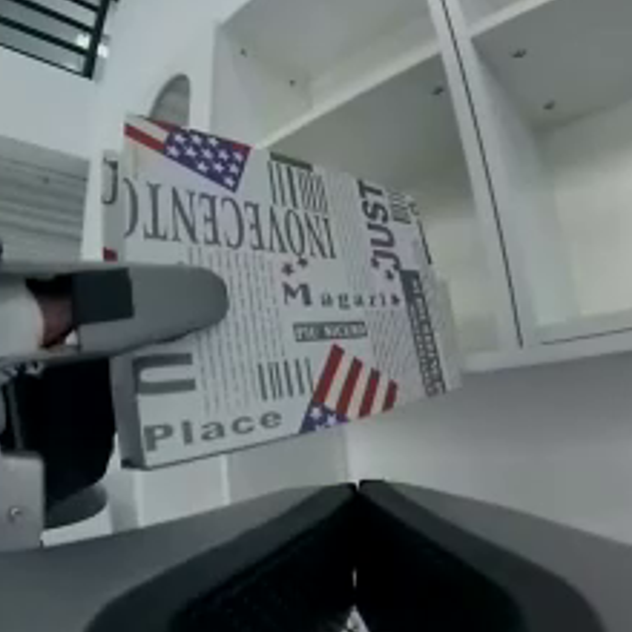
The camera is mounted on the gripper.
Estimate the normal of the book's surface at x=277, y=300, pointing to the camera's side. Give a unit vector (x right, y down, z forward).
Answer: [0.63, -0.26, -0.73]
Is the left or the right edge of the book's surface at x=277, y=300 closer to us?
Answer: Left.
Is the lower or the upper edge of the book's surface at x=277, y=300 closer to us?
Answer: Lower.
